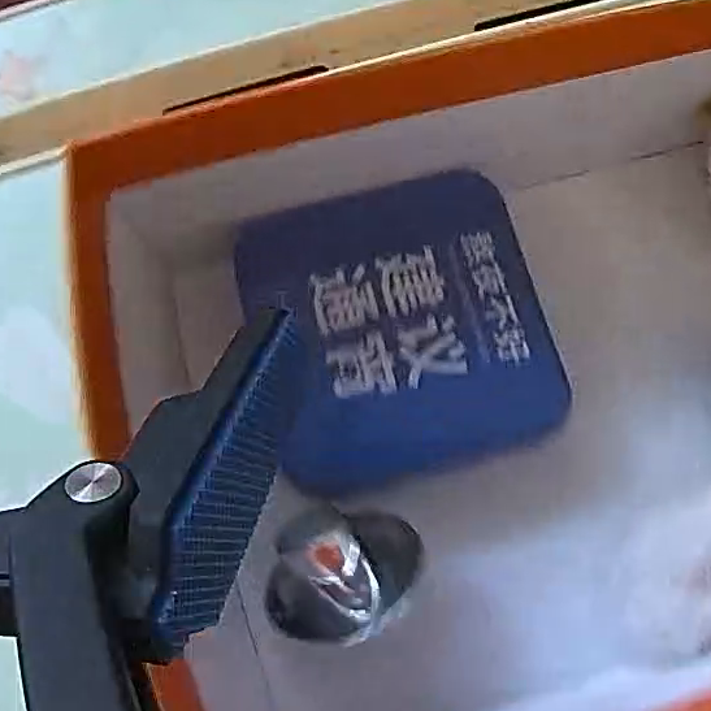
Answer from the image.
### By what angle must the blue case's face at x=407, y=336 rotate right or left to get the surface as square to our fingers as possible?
turn it 10° left

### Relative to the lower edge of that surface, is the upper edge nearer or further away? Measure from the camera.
further away

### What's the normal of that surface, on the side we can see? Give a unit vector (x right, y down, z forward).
(-0.05, -0.17, -0.98)

